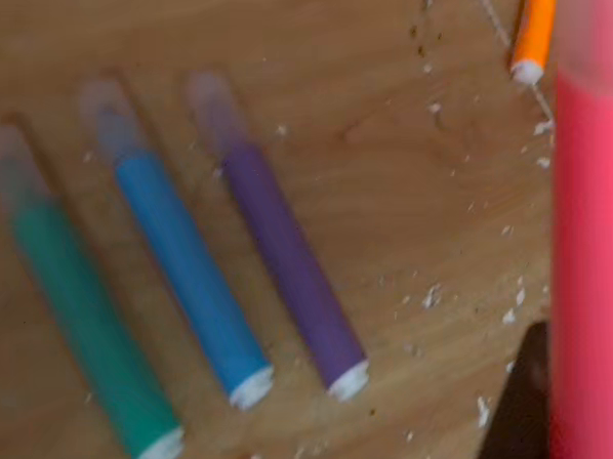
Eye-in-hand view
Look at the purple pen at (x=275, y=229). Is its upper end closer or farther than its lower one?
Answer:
Farther
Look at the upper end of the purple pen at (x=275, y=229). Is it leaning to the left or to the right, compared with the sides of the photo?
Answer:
Left
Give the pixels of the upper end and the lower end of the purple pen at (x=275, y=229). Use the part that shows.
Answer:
(x=197, y=71) and (x=357, y=393)
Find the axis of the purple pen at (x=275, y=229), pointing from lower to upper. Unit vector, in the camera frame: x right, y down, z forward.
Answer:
x=-0.48, y=-0.82, z=0.31
